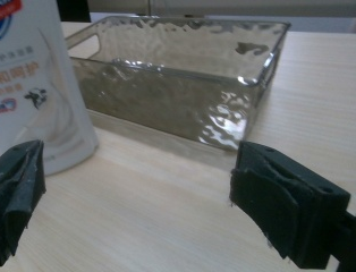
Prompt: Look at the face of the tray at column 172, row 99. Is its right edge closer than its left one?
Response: Yes

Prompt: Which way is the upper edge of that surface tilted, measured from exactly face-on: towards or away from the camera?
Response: Towards

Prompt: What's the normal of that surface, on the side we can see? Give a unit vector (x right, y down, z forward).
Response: [-0.39, 0.63, -0.67]

